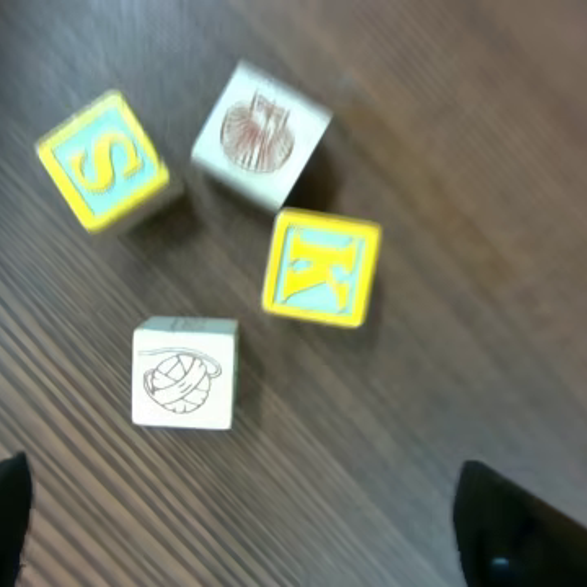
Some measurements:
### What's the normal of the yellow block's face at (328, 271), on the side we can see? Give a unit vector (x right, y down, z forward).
(0.03, 0.12, -0.99)

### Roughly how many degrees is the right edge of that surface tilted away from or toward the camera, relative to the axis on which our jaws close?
Toward the camera by 3 degrees.

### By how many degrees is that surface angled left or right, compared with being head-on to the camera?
Right by 6 degrees.

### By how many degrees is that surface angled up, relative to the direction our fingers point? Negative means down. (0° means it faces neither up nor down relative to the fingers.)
18

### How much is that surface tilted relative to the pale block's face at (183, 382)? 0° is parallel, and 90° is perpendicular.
2 degrees.

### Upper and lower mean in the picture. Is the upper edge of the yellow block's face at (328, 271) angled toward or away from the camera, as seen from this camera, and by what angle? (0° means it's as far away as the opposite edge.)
Toward the camera by 5 degrees.

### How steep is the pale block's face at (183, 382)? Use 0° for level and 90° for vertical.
2 degrees.

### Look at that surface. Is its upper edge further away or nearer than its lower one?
Nearer.

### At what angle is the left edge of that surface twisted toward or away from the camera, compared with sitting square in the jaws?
Away from the camera by 1 degree.

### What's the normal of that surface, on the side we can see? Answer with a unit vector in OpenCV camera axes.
(0.07, 0.14, -0.99)

